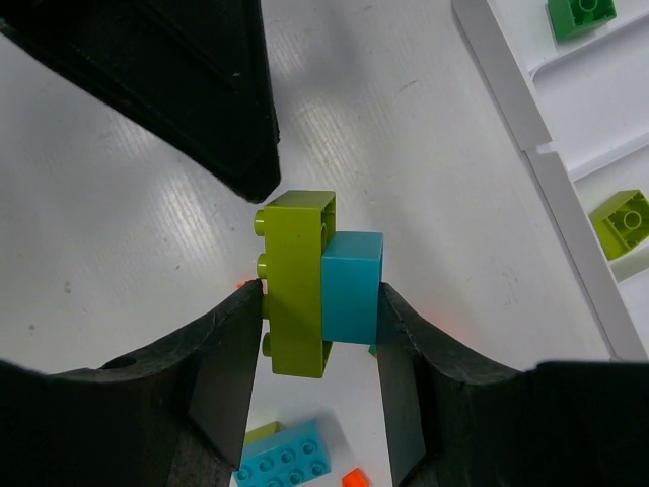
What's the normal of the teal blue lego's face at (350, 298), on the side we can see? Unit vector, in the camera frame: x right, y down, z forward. [-0.16, 0.24, -0.96]
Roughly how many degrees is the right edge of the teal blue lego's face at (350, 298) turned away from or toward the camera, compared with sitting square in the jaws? 8 deg toward the camera
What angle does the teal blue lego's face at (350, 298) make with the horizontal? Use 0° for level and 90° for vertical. 14 deg
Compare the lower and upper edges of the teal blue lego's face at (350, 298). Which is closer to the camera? The upper edge
